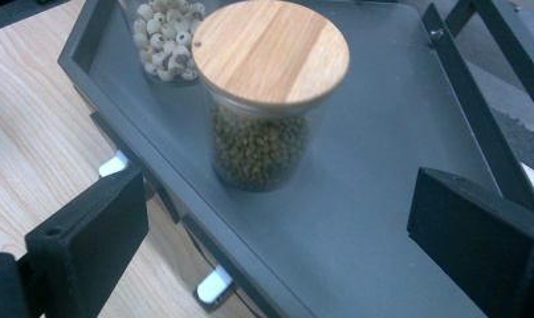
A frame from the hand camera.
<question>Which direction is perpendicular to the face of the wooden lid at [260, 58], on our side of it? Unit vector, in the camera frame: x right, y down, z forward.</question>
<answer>[0.09, -0.48, -0.87]</answer>
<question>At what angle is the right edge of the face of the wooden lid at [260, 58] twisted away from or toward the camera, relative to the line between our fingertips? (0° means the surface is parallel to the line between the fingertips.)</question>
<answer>2° away from the camera</answer>
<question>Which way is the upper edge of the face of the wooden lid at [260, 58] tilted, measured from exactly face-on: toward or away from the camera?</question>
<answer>away from the camera</answer>
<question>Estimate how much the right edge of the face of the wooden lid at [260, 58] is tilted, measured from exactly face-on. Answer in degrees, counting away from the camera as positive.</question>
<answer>6</answer>
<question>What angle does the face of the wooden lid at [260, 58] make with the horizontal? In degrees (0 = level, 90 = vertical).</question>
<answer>2°</answer>
